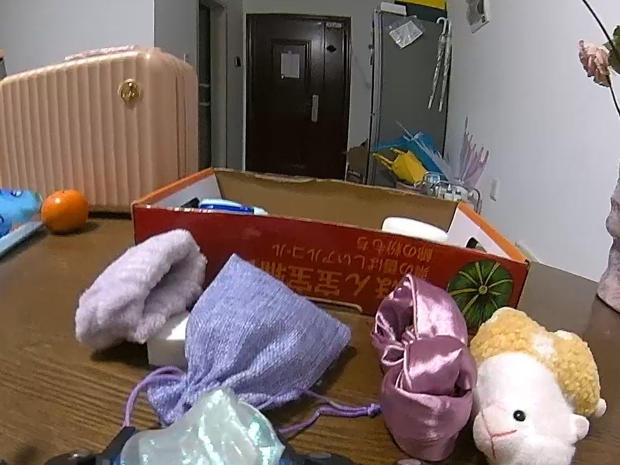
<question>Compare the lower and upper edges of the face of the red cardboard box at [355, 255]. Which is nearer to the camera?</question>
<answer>The upper edge.</answer>
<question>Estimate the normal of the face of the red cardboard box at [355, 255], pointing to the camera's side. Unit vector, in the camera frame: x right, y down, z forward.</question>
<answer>x=-0.08, y=0.30, z=-0.95</answer>
